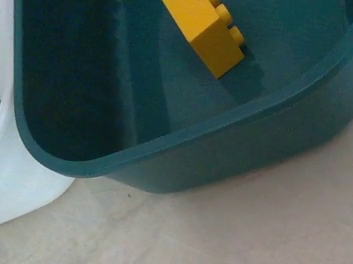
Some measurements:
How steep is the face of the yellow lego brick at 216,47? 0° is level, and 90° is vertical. 90°
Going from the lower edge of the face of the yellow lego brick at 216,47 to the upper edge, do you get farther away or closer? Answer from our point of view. closer
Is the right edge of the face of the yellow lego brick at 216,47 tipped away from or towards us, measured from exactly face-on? away from us
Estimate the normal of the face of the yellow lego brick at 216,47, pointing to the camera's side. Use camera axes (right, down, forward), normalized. (0.37, 0.69, -0.63)
